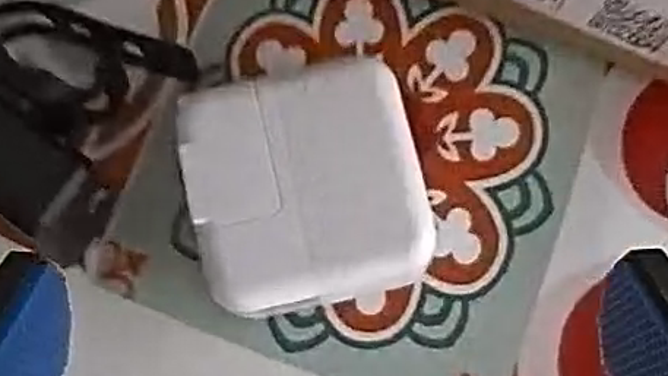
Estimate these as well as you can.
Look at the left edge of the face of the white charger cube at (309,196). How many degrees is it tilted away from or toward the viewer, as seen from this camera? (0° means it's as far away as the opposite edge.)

Away by 3 degrees

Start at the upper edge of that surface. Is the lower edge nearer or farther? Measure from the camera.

Nearer

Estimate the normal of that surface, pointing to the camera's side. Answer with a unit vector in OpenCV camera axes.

(-0.02, -0.19, -0.98)

